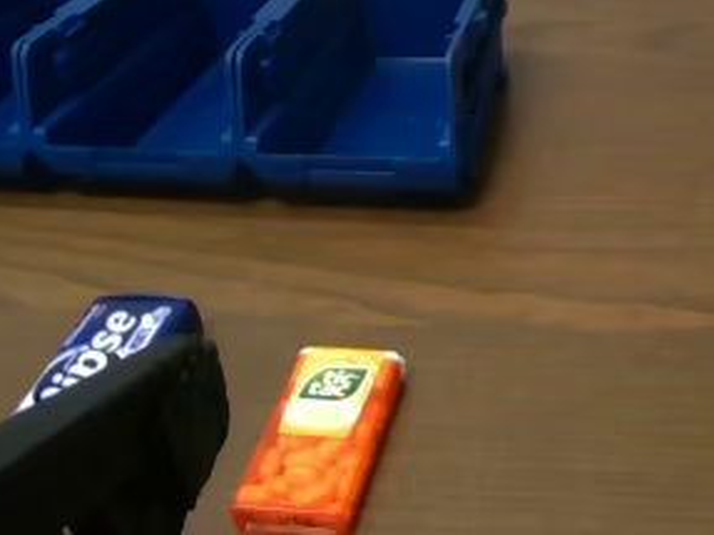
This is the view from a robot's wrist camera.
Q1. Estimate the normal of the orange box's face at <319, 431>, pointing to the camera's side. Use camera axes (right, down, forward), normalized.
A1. (-0.19, -0.74, -0.64)

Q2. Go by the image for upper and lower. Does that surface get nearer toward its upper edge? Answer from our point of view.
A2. No.

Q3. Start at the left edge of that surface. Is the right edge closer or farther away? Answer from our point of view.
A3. Closer.

